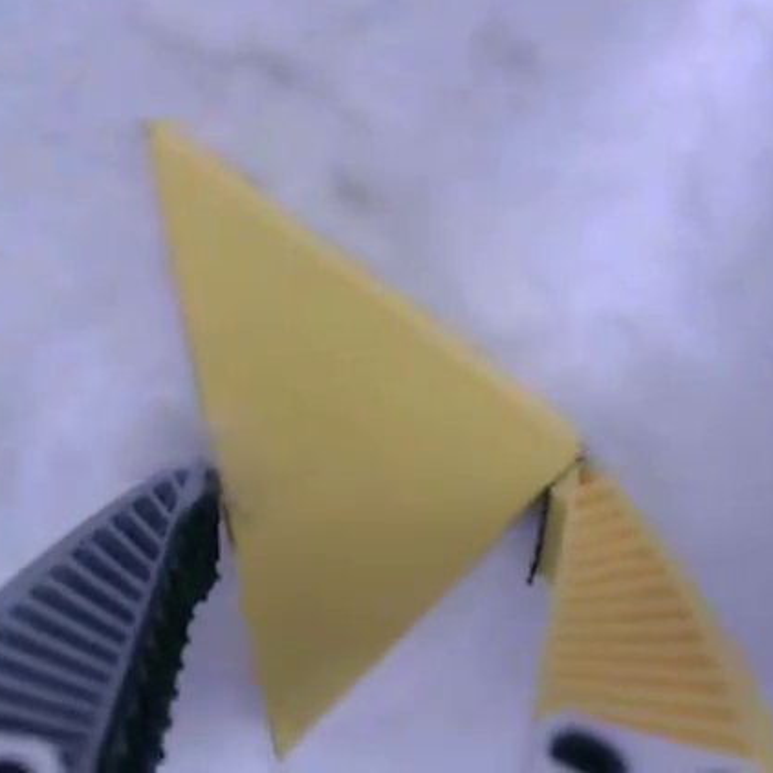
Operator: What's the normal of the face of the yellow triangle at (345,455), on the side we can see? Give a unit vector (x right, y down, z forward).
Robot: (0.09, 0.41, -0.91)
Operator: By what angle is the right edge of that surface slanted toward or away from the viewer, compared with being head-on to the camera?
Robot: Away by 3°
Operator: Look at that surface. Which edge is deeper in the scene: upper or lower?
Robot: Lower
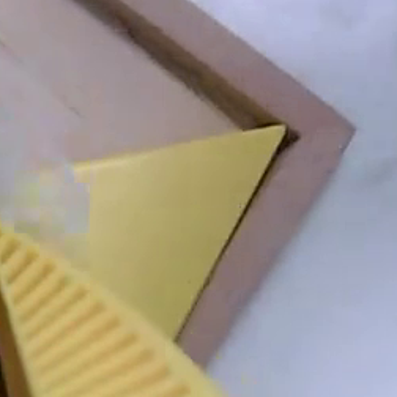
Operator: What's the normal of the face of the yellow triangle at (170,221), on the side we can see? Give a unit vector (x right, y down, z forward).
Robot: (0.34, 0.01, -0.94)
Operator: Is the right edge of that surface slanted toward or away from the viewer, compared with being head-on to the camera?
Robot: Away
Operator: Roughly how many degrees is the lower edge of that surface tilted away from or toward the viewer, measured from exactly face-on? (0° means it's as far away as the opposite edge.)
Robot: Away by 3°
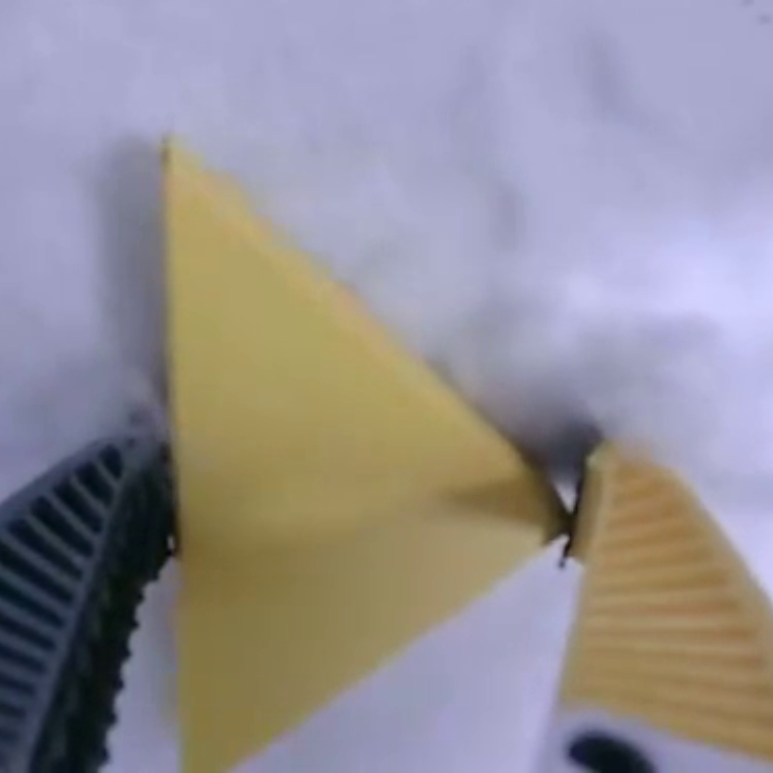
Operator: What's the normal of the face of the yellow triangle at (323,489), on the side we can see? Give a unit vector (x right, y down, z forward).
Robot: (0.07, 0.56, -0.82)
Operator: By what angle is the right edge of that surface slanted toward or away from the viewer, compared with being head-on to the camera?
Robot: Away by 1°
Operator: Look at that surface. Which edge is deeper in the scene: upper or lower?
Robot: Lower
